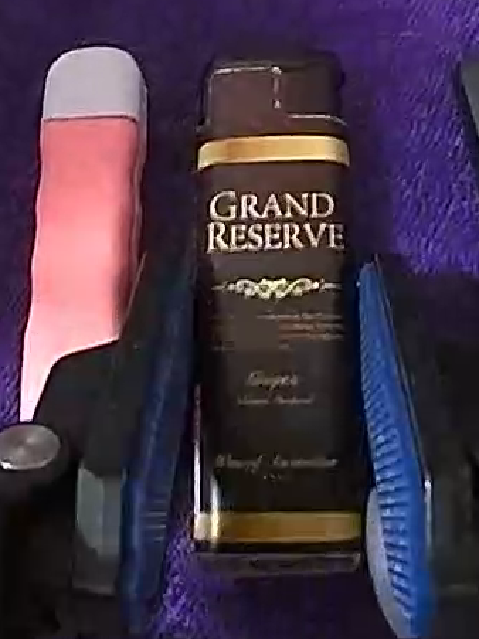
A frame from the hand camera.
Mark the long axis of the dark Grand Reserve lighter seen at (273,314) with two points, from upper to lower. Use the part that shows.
(267,53) and (279,572)
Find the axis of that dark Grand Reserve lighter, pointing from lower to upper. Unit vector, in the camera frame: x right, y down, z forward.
x=-0.01, y=-0.98, z=0.20
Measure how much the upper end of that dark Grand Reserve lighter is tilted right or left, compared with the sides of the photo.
Left by 1°
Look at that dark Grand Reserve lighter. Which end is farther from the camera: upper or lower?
Upper
